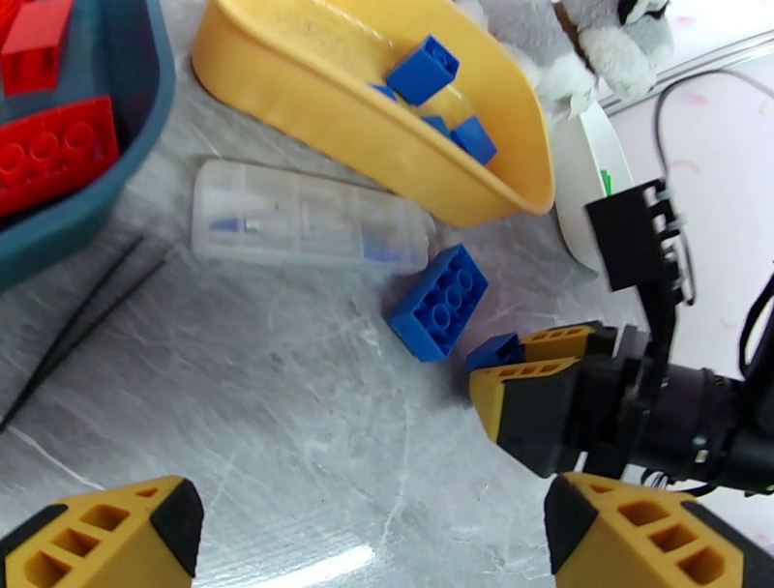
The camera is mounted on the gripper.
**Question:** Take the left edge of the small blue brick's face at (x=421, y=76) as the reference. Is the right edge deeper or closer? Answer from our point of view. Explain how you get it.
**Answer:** Normal (right, down, forward): (-0.26, 0.82, -0.51)
Result: Closer.

